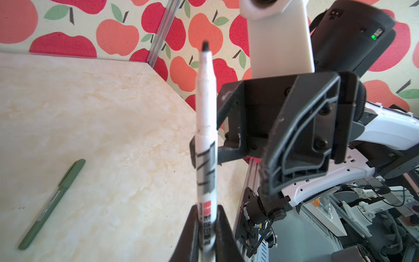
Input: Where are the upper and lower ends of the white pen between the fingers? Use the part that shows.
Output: (205, 40) and (207, 261)
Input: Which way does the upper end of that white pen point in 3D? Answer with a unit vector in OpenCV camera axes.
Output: x=0.00, y=-0.95, z=-0.30
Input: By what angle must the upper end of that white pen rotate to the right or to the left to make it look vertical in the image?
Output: 0 deg
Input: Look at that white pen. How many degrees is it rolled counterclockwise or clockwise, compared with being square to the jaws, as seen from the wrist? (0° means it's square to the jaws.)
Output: 0 deg
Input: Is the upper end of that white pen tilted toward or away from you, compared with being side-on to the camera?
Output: Toward
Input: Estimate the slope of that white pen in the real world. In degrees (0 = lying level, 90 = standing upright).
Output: 51 deg
